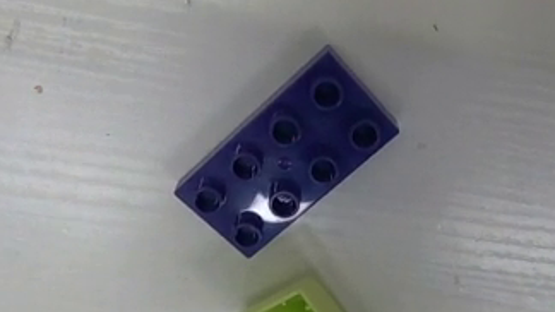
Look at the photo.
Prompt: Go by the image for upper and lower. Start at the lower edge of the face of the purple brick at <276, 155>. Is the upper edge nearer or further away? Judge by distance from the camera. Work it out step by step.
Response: Normal (right, down, forward): [-0.08, 0.33, -0.94]
Result: nearer

